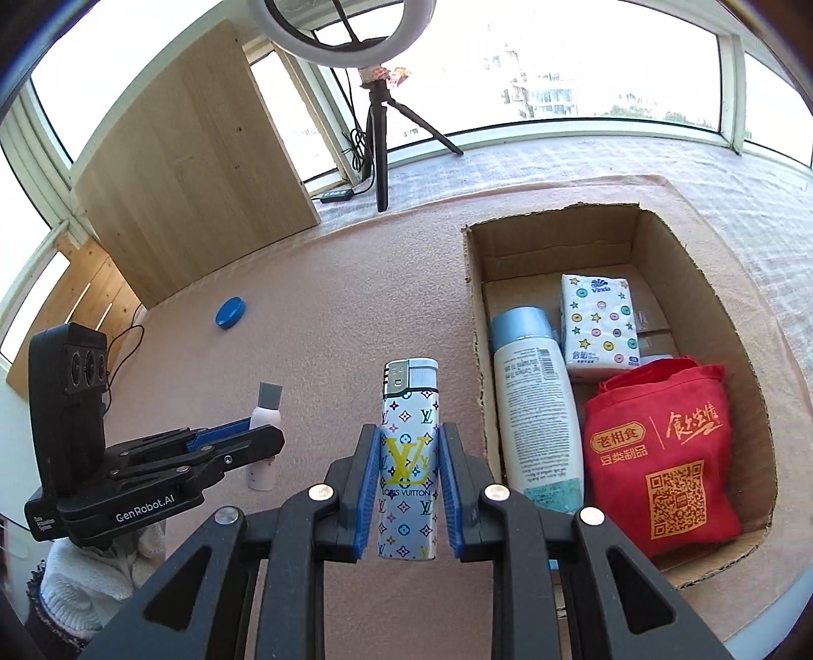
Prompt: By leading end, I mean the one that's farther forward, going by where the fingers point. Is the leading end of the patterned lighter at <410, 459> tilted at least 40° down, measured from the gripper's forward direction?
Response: No

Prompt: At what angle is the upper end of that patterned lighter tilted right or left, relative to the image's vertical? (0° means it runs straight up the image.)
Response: Right by 1°

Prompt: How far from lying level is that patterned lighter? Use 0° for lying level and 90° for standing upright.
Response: 15°

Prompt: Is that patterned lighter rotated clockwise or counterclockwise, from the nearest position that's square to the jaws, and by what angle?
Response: Clockwise by 1°

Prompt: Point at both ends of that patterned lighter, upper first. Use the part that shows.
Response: <411, 358> and <408, 559>

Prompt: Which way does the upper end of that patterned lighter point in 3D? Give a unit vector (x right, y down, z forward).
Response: [0.02, -0.93, 0.37]

